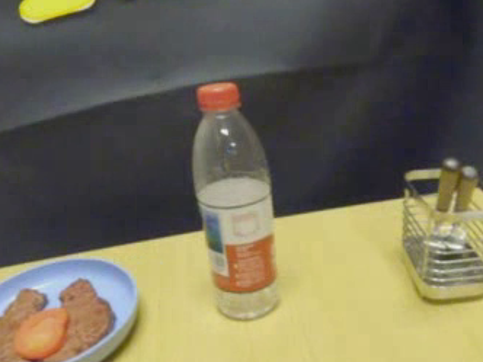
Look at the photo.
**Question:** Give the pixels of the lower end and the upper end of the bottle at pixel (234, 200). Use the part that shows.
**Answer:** (247, 319) and (215, 83)

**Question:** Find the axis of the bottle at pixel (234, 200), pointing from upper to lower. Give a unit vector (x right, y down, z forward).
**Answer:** [0.10, 0.97, 0.22]

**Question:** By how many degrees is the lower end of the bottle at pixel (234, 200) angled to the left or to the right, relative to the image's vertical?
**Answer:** 8 degrees right

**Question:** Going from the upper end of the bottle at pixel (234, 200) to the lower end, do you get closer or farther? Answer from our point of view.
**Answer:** Farther

